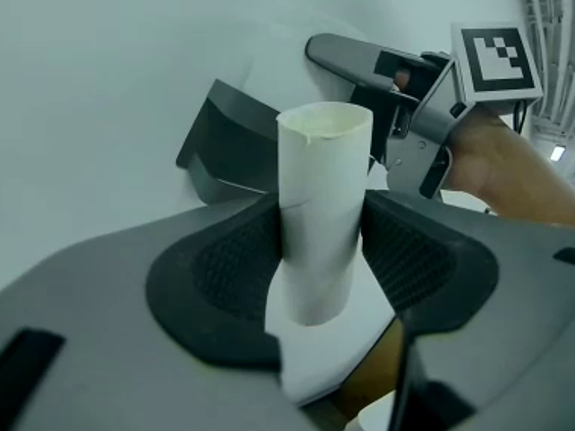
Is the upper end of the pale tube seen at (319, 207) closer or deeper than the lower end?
closer
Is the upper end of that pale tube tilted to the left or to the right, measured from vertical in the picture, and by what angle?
right by 2 degrees
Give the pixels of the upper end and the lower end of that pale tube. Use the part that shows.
(322, 101) and (315, 326)
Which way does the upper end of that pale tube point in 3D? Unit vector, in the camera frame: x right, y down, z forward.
x=-0.03, y=-0.80, z=-0.60
